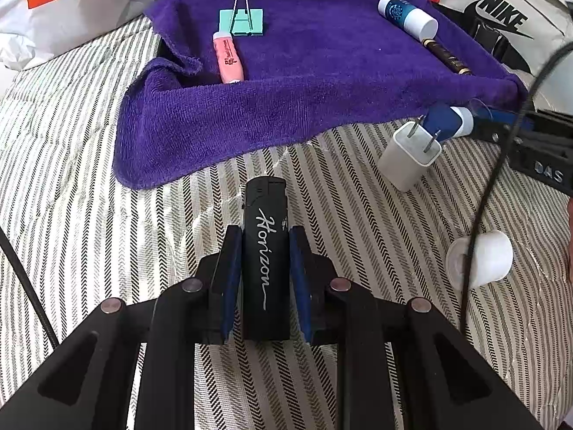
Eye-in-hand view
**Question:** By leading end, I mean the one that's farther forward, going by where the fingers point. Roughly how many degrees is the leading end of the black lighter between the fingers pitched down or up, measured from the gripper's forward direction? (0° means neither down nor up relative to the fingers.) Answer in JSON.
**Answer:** {"direction": "up", "degrees": 44}

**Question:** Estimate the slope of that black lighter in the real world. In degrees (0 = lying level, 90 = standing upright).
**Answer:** 4°

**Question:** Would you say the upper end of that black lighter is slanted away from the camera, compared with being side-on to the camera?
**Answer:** yes

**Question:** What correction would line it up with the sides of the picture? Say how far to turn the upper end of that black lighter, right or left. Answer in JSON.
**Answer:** {"turn": "none", "degrees": 0}

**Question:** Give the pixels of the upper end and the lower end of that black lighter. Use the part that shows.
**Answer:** 266,176 and 266,341

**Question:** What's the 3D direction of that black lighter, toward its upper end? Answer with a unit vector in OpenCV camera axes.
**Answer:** (-0.03, -0.94, 0.34)

